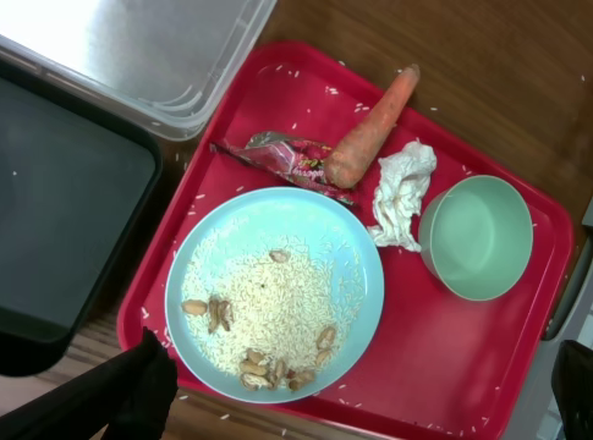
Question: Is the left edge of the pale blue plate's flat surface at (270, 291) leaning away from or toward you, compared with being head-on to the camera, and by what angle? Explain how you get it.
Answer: Normal (right, down, forward): x=0.19, y=0.02, z=-0.98
Result: 8 degrees toward.

